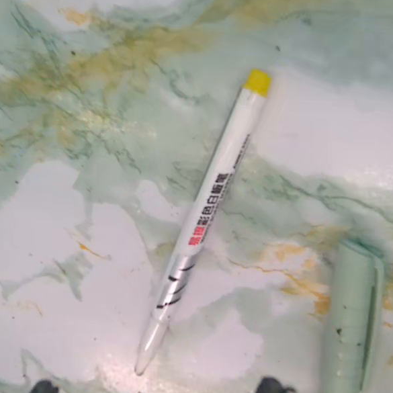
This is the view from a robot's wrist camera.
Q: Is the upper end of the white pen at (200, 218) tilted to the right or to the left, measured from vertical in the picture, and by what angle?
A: to the right by 23 degrees
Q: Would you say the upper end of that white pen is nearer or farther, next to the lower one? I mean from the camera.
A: nearer
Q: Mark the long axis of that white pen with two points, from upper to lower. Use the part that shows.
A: (262, 71) and (135, 373)
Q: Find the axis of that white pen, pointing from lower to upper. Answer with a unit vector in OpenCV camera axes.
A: [0.39, -0.88, -0.27]
